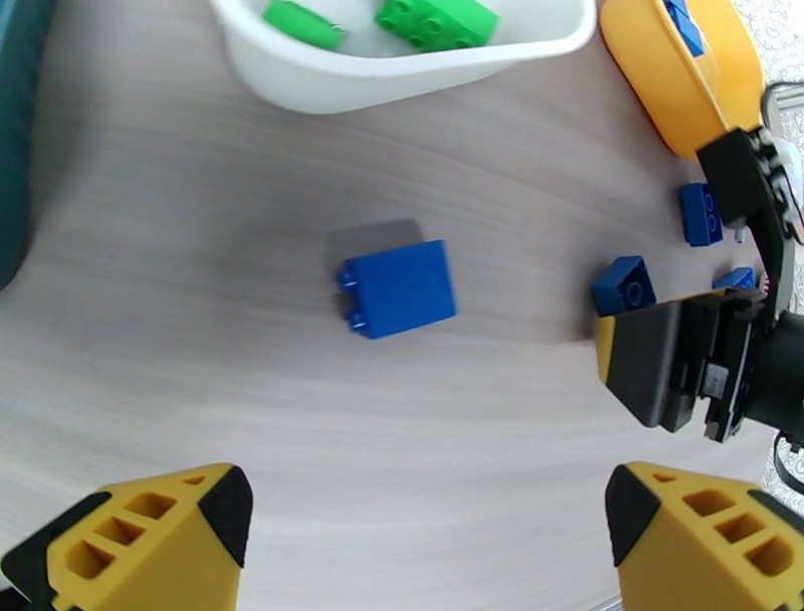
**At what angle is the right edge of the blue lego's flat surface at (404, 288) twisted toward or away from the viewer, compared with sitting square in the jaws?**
24° away from the viewer

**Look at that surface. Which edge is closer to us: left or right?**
the left edge

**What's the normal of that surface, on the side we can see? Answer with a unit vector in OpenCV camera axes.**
[0.38, 0.02, -0.92]

